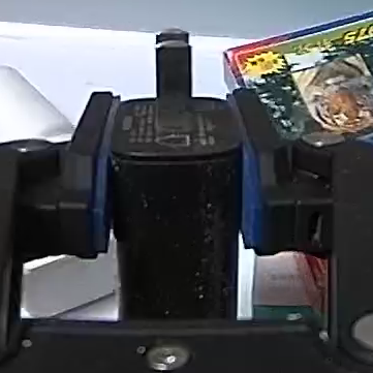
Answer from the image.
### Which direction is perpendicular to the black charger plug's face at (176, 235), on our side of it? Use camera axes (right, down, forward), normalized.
(0.04, 0.53, -0.85)

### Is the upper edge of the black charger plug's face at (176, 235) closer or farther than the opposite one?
Closer

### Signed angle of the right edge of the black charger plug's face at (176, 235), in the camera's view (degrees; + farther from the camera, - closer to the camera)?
2

